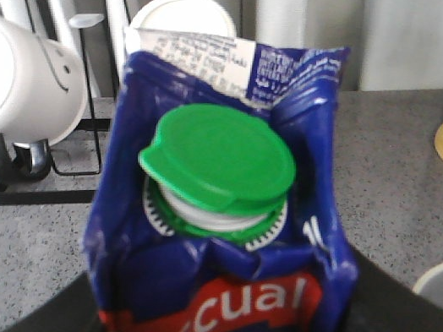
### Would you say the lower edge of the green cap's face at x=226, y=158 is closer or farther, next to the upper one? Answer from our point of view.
closer

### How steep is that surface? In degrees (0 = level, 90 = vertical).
21°

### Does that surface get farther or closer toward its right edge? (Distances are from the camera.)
farther

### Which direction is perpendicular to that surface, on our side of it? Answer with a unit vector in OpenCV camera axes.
x=0.27, y=-0.65, z=-0.71

